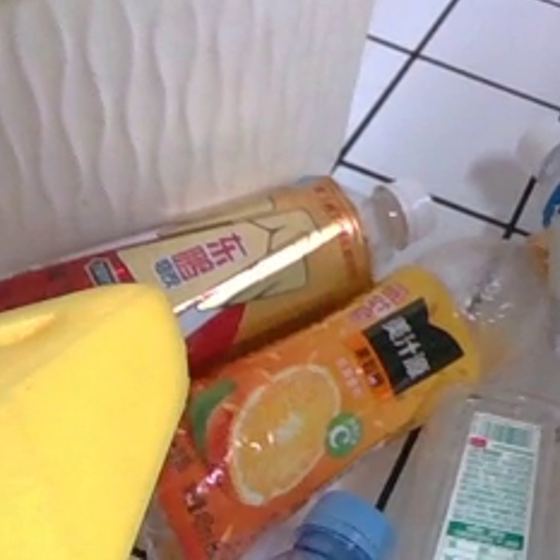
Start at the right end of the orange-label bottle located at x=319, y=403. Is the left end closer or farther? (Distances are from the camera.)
closer

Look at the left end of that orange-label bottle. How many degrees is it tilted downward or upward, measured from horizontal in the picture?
36° down

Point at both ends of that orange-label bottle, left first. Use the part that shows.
x=161, y=519 and x=456, y=303

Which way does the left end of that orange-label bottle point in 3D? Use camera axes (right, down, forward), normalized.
[-0.81, 0.48, -0.33]

